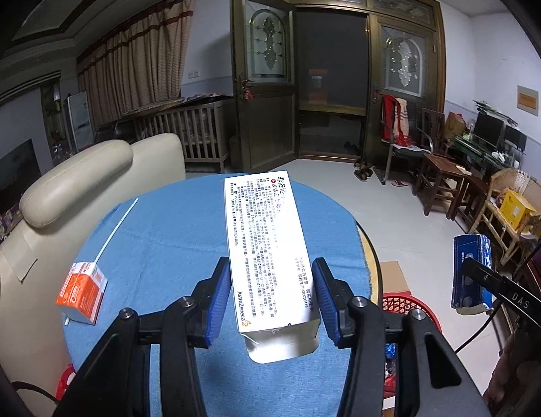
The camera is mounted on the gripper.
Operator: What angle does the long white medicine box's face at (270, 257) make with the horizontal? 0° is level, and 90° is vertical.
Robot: 26°
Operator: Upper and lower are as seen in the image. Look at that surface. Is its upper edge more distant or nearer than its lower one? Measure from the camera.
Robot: more distant
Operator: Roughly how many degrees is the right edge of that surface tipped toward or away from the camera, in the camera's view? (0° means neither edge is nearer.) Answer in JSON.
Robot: {"direction": "away", "degrees": 1}
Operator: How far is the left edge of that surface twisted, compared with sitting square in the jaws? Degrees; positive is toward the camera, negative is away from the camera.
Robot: 0
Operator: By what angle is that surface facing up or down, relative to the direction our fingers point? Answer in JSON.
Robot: {"direction": "up", "degrees": 45}
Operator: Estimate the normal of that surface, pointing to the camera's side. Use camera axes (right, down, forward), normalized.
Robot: [0.02, -0.50, -0.87]
